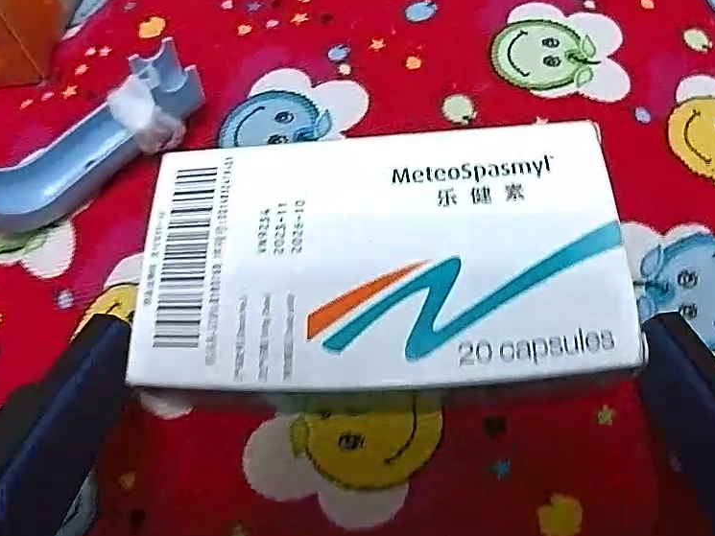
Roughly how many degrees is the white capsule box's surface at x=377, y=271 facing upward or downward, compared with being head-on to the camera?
up by 21 deg
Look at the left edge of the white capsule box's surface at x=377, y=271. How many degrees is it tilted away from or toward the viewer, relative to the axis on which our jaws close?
away by 5 deg
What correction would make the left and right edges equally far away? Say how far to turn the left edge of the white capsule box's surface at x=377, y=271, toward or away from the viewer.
turn it toward the viewer by 6 deg
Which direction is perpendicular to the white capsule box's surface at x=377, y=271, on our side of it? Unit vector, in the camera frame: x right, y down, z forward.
(-0.13, -0.36, -0.92)
